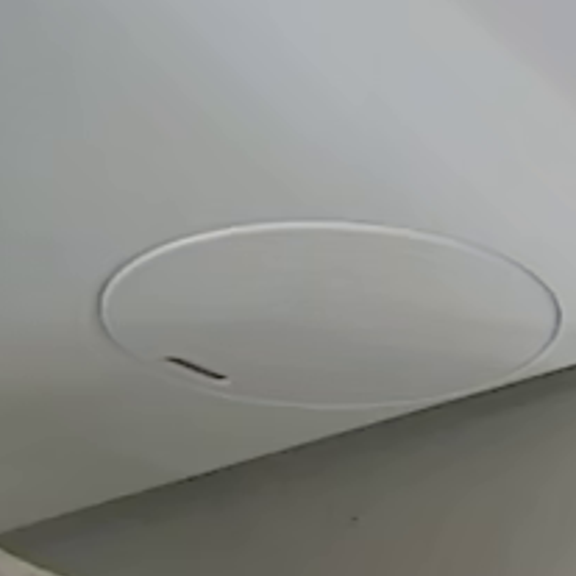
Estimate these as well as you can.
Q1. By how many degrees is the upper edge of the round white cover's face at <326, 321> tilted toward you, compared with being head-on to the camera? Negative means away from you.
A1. 64

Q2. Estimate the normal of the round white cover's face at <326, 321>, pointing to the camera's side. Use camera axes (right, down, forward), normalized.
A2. [-0.07, 0.89, -0.45]

